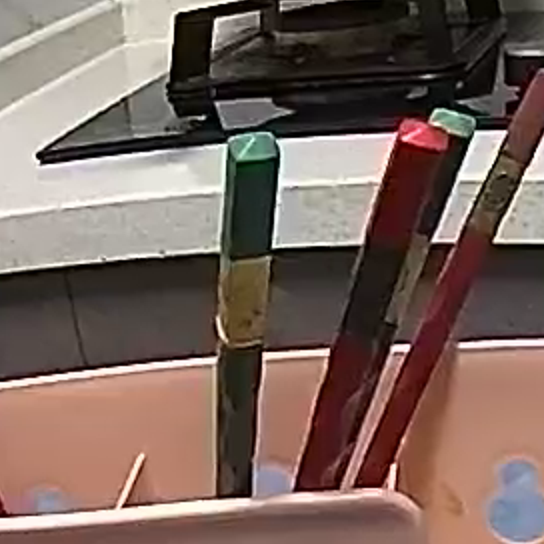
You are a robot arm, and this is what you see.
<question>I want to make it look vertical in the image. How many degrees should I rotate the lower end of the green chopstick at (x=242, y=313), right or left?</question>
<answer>Turn it 3° right.</answer>
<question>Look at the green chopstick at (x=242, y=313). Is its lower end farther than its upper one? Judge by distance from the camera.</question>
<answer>Yes.</answer>
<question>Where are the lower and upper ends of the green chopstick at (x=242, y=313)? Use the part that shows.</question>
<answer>(x=235, y=497) and (x=255, y=130)</answer>
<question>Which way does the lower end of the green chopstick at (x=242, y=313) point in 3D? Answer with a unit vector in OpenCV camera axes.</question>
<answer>[-0.04, 0.73, 0.68]</answer>
